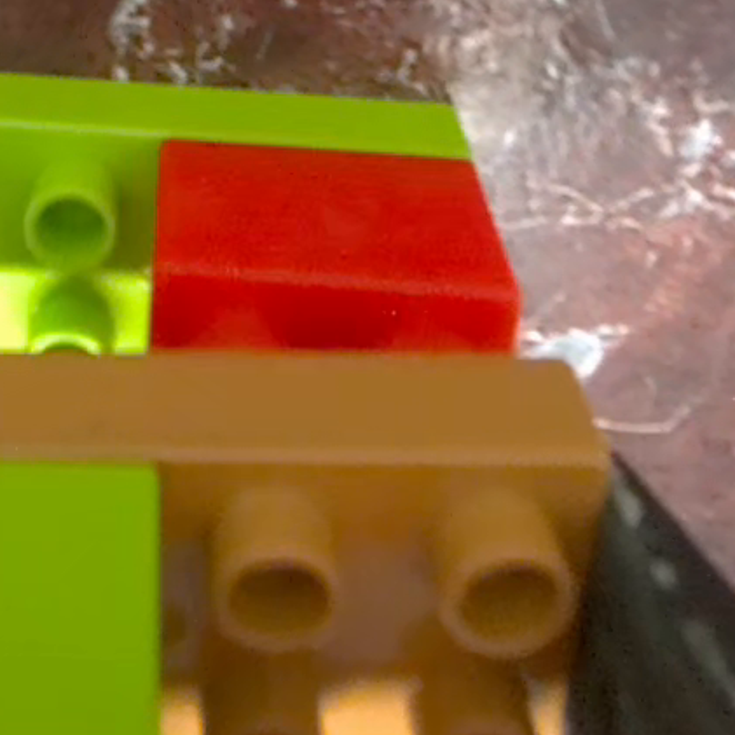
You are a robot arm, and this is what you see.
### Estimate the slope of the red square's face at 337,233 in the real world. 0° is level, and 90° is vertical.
83°

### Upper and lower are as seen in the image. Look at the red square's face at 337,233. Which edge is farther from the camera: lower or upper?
upper

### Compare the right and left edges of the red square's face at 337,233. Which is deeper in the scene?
right

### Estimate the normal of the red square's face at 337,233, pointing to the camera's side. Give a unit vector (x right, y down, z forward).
x=0.17, y=-0.65, z=-0.74

